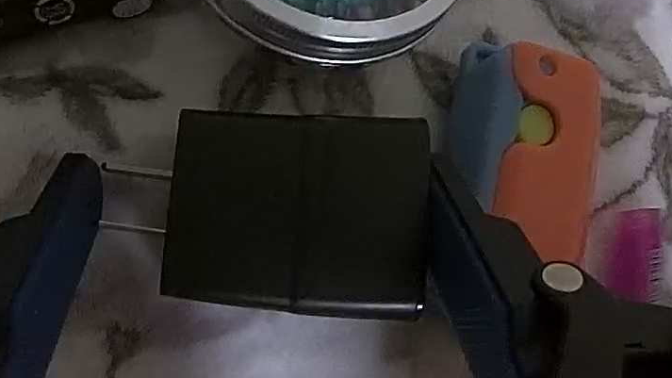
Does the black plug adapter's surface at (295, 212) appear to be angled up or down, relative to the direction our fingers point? Up
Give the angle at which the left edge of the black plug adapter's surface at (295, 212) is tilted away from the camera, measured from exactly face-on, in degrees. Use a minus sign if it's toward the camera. -1
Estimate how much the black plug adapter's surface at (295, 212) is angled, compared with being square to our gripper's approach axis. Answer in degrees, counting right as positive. -5
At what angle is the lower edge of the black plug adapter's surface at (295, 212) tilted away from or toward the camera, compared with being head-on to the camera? Toward by 3°
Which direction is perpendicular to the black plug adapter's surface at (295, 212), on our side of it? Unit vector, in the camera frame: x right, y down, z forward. [0.09, -0.09, -0.99]
